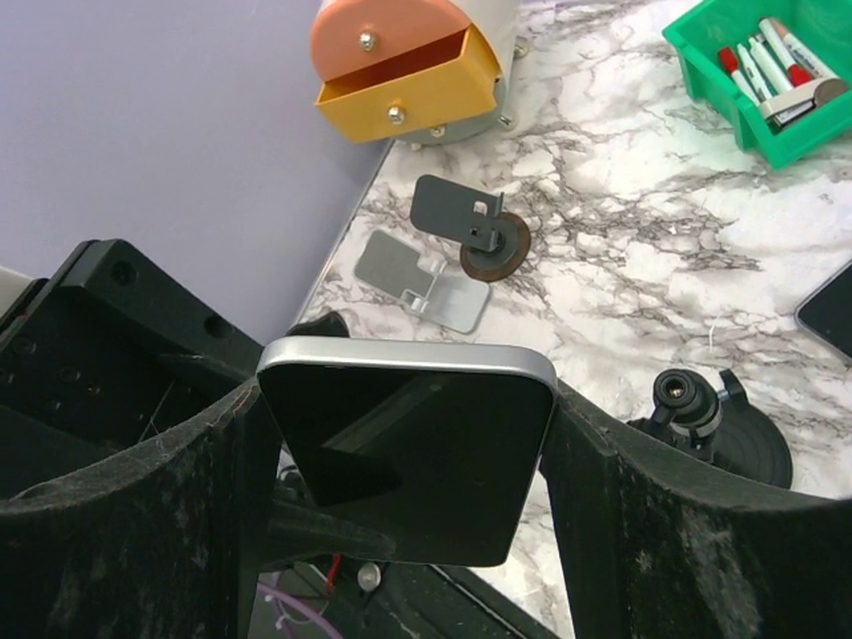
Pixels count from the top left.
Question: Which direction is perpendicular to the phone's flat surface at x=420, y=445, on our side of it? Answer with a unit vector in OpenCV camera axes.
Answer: (-0.07, 0.70, -0.71)

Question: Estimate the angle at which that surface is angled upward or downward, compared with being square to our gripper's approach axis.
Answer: Upward by 4°.

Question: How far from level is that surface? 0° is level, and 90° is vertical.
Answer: 71°.

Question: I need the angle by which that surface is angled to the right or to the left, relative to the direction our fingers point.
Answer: To the left by 4°.

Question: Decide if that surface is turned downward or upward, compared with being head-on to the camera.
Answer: Downward.

